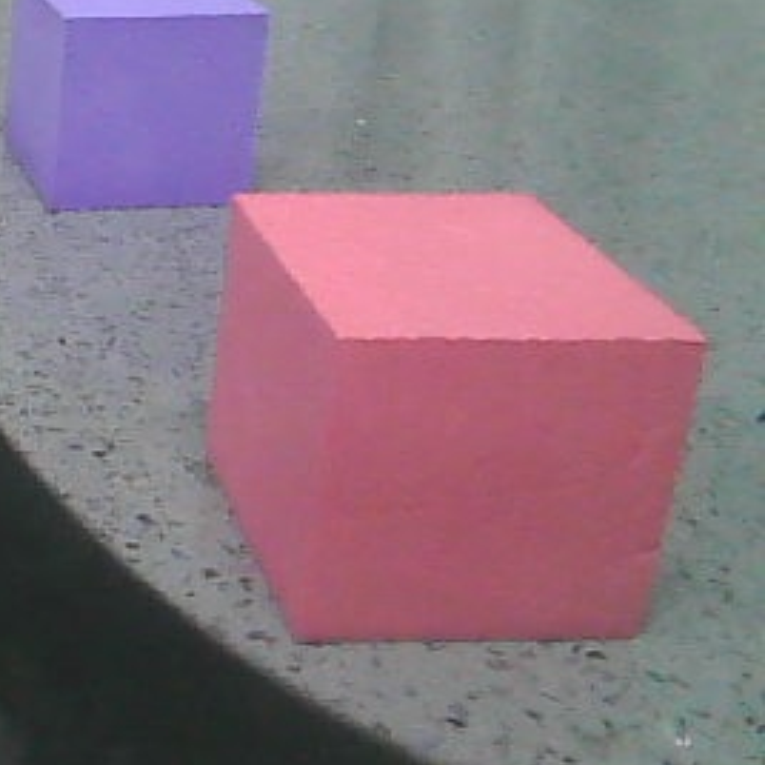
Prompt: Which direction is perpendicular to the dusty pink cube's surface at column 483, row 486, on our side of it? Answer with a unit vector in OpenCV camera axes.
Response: x=0.32, y=0.50, z=-0.81

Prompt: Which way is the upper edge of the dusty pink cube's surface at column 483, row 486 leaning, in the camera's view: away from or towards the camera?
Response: towards

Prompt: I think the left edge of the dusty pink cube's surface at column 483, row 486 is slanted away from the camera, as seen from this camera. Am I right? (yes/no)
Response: no

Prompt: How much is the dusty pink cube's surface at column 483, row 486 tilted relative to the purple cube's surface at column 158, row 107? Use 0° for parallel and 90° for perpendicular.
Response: 7 deg

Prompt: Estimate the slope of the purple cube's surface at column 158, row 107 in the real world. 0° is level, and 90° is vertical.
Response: 90 deg

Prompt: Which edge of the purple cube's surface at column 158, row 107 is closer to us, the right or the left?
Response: left

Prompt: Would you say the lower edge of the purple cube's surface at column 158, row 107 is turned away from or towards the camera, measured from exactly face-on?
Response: away

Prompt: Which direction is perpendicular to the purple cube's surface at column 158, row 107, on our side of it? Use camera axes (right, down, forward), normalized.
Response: x=0.43, y=0.50, z=-0.76

